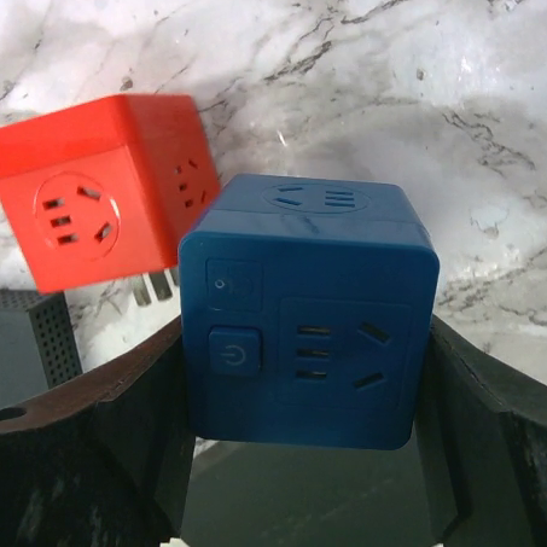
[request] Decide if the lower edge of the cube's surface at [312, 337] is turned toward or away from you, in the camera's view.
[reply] Away
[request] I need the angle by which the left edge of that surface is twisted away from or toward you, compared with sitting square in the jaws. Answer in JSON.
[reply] {"direction": "none", "degrees": 0}
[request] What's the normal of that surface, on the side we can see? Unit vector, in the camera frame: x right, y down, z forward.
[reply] x=-0.11, y=0.37, z=-0.92
